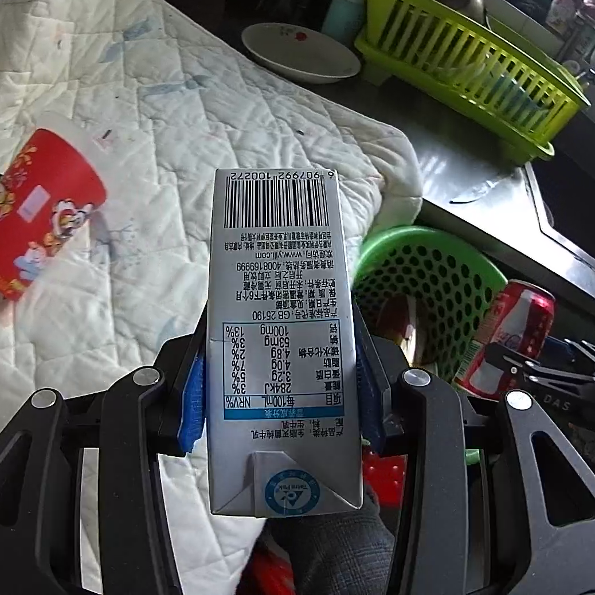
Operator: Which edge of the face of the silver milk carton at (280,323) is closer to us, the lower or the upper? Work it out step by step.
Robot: Normal (right, down, forward): x=0.05, y=-0.22, z=-0.98
Result: the lower edge
